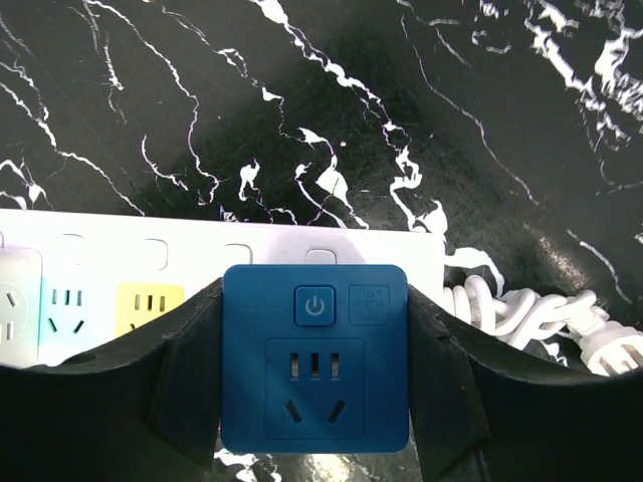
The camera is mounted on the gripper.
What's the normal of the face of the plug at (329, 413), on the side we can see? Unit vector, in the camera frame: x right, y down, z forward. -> x=0.02, y=-0.24, z=-0.97
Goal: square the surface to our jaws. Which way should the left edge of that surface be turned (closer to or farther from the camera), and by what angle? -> Turn it 1 degree farther from the camera.
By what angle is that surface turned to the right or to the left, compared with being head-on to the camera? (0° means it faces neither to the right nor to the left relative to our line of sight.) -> 2 degrees right.
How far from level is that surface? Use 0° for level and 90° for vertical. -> 12 degrees.
